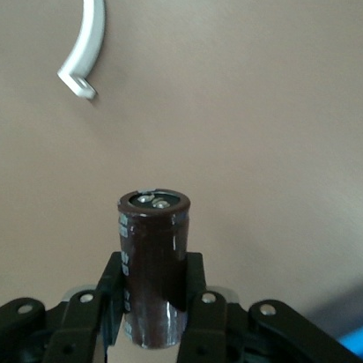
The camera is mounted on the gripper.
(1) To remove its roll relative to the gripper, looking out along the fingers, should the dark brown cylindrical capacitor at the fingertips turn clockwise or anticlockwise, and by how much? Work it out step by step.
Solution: Ends: lower <154, 348>; upper <154, 189>
Axis, upper to lower (right, down, forward): x=-0.02, y=0.95, z=0.31
Fingers: x=-0.01, y=-0.16, z=0.99
Result: turn it 2 degrees anticlockwise
